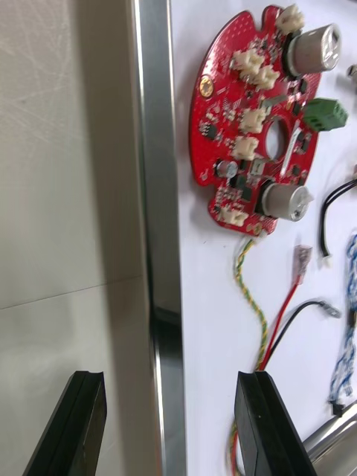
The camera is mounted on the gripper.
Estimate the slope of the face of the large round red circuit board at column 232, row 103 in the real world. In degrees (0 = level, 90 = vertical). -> 6 degrees
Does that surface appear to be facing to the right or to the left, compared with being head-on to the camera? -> right
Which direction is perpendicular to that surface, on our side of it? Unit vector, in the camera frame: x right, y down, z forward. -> [0.61, 0.22, -0.76]
